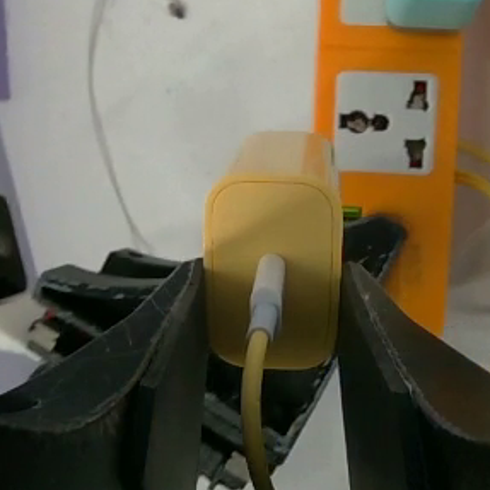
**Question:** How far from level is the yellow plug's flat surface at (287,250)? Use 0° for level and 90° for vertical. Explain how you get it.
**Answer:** Normal (right, down, forward): x=-0.13, y=0.31, z=-0.94
Up: x=-0.80, y=0.22, z=-0.55
Result: 46°.

